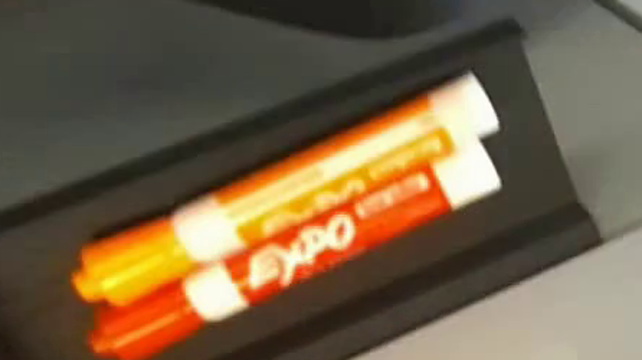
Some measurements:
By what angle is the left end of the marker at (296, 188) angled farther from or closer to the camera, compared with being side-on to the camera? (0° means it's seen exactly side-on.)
5 degrees farther from the camera
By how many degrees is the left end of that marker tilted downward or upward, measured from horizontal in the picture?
25 degrees downward
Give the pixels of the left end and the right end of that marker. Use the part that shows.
(77, 290) and (489, 99)
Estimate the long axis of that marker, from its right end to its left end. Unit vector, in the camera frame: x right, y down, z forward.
x=-0.89, y=0.46, z=0.06
